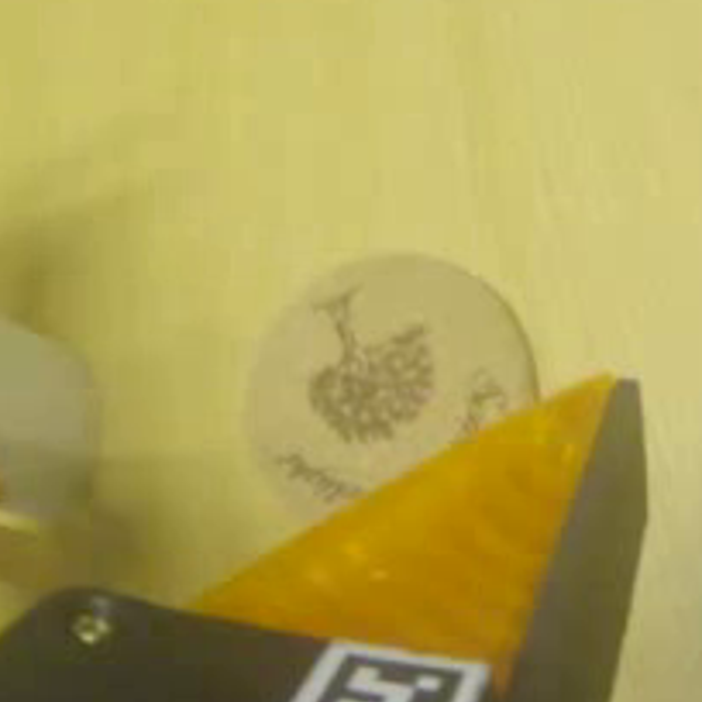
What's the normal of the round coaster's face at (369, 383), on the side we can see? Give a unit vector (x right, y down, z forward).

x=-0.60, y=-0.23, z=-0.77

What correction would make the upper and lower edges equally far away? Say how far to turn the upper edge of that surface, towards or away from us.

turn it towards us by 14°

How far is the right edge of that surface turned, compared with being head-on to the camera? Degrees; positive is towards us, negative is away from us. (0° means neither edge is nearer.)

37

